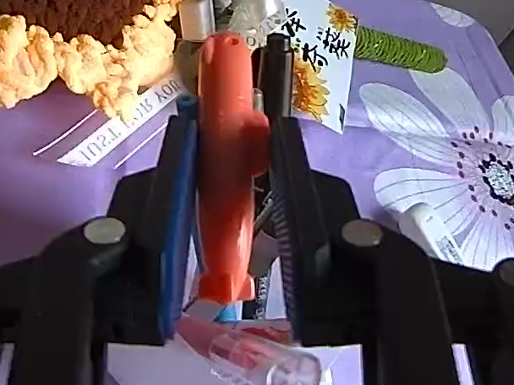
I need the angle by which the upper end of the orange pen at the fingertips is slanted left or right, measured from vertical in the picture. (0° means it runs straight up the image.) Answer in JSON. {"direction": "none", "degrees": 0}
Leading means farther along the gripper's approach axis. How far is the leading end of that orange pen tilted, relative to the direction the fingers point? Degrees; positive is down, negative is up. -54
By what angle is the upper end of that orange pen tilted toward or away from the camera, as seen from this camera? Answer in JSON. {"direction": "away", "degrees": 3}
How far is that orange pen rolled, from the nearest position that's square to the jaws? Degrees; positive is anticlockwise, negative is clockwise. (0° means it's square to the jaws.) 0
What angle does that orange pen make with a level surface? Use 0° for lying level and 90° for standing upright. 27°
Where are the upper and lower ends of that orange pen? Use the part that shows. [228, 32] and [227, 306]
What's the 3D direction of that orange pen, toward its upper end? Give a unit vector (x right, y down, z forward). [0.00, -1.00, 0.00]
